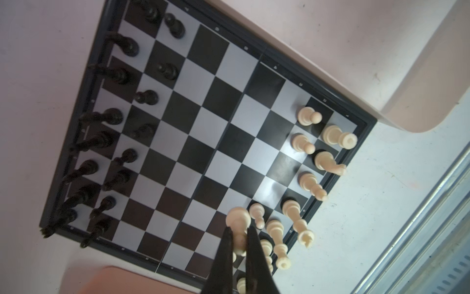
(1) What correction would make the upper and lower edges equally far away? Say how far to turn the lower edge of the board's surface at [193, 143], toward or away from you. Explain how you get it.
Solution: Normal (right, down, forward): x=0.04, y=0.25, z=-0.97
Result: Turn it toward me by 13 degrees.
